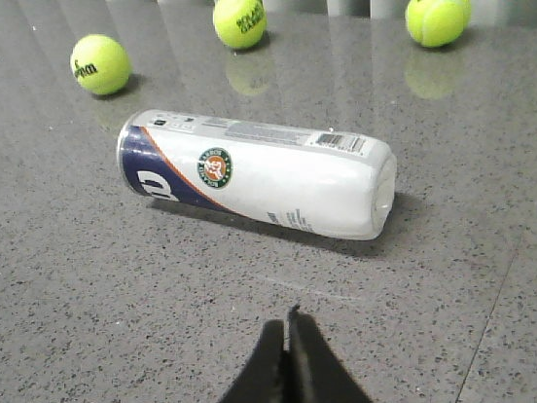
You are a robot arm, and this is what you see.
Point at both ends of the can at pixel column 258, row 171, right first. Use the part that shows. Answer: column 393, row 200 and column 117, row 141
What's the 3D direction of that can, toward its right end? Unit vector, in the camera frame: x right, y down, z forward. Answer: x=0.88, y=0.21, z=-0.43
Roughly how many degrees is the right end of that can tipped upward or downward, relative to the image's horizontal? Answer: 12 degrees down.
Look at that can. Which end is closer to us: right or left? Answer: Right.
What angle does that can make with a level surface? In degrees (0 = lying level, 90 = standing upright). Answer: 2 degrees.
